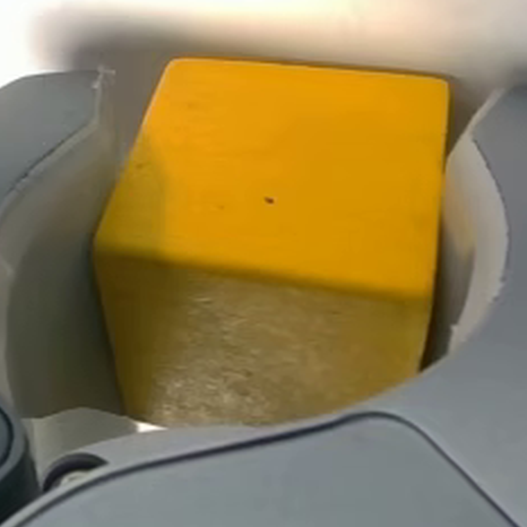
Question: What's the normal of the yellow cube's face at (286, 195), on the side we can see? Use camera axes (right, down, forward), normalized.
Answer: (0.00, -0.61, -0.79)

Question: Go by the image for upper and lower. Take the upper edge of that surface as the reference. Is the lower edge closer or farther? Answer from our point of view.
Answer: closer

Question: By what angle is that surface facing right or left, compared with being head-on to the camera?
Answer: right by 1 degree

